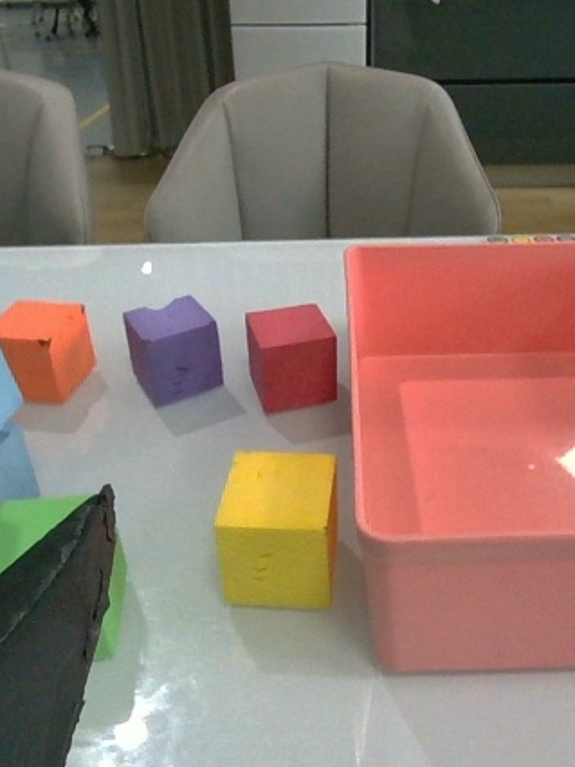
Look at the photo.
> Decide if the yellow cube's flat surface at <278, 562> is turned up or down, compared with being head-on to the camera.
Down
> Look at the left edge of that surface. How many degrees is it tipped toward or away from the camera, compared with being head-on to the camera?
Away by 11°
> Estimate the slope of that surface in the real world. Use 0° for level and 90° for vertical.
90°
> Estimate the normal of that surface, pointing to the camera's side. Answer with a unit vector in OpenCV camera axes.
(-0.13, 0.56, -0.82)
